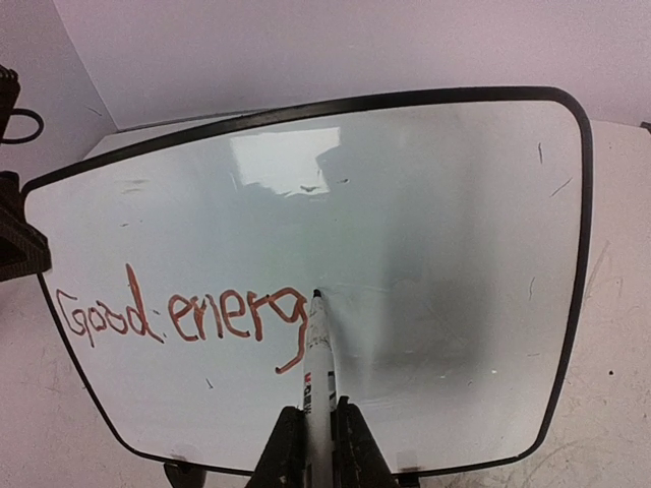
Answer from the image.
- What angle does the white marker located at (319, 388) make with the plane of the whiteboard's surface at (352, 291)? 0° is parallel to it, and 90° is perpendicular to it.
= 82°
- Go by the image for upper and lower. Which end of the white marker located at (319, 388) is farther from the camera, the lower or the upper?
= the upper end
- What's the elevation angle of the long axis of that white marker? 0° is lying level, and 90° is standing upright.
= 31°
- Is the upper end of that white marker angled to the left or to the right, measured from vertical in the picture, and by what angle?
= 1° to the left
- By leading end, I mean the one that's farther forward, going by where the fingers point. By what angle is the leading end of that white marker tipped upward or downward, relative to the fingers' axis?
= 8° downward
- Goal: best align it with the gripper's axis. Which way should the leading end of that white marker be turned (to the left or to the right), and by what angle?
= turn it 1° to the right
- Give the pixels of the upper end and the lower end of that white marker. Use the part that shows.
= (317, 290) and (321, 487)
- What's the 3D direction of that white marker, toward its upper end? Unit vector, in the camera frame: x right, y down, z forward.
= x=-0.03, y=-0.31, z=0.95
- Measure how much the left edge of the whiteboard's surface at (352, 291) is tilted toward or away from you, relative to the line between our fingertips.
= 8° away from me
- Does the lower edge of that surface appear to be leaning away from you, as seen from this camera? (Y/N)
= Y
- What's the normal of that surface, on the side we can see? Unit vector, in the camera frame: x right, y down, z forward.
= x=-0.11, y=0.30, z=-0.95
